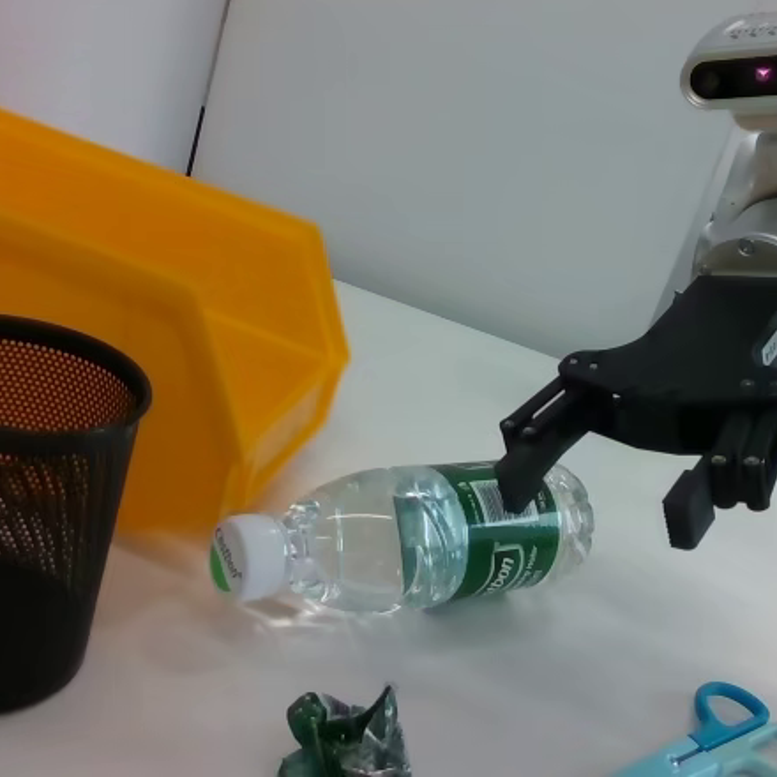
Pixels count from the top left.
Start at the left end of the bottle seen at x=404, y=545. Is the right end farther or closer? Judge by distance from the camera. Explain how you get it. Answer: Ends: right x=596, y=533; left x=210, y=559
Axis, left to right (right, down, forward): [0.88, 0.01, 0.48]
Result: farther
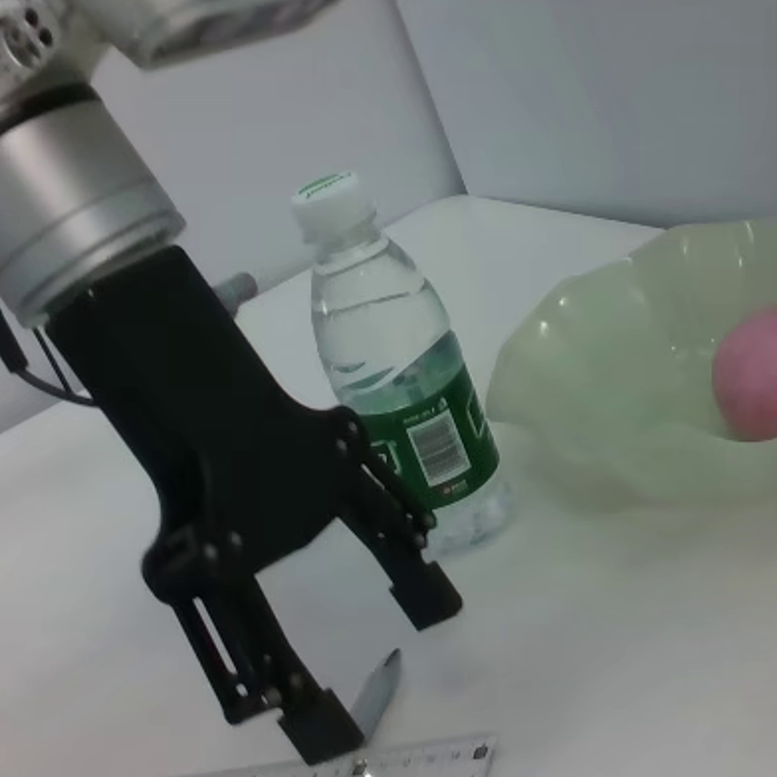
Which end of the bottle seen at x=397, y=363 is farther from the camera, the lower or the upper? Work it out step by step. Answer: Ends: upper x=310, y=185; lower x=483, y=540
Axis, lower to upper (right, down, forward): [-0.43, -0.87, -0.25]
Result: the lower end
